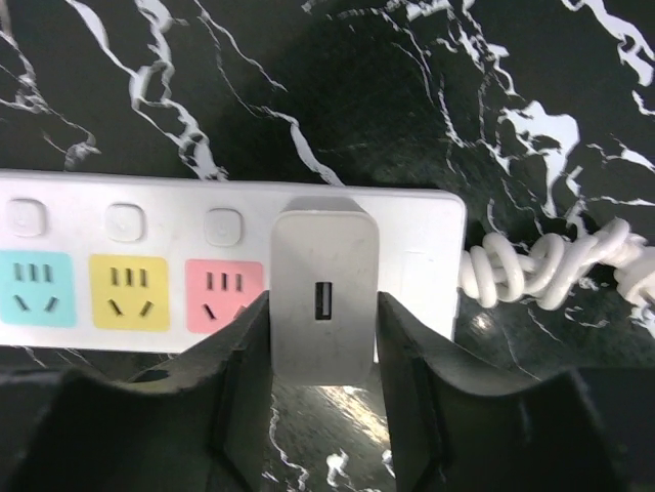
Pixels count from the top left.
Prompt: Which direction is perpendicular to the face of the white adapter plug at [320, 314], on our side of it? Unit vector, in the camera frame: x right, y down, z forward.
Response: x=0.04, y=0.20, z=-0.98

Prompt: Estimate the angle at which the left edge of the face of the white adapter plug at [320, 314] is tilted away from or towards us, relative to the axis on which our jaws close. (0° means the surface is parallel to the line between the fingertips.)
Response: Towards by 3 deg.

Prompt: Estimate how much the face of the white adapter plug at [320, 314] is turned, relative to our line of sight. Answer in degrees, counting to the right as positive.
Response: 2

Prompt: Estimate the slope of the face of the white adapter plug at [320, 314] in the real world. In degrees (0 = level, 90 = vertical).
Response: 3 deg.

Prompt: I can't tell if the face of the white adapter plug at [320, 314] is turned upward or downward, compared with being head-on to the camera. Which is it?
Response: Down.

